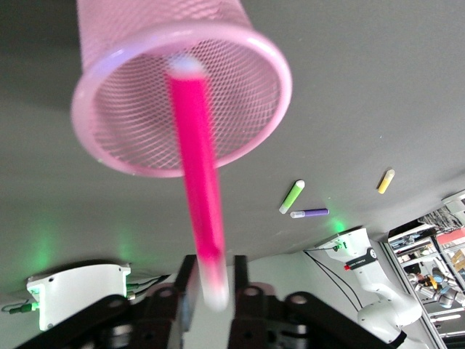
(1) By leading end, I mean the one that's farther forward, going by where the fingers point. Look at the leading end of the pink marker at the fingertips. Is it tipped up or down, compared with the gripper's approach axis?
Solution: down
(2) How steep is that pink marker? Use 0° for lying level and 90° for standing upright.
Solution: 38 degrees
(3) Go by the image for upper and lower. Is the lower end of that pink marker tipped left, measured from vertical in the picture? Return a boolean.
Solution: false
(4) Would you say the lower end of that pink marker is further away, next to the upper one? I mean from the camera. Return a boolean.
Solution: true
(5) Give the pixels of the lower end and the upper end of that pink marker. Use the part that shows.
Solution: 219,310 and 183,56
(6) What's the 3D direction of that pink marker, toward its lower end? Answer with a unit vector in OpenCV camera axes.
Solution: (0.08, 0.91, 0.41)
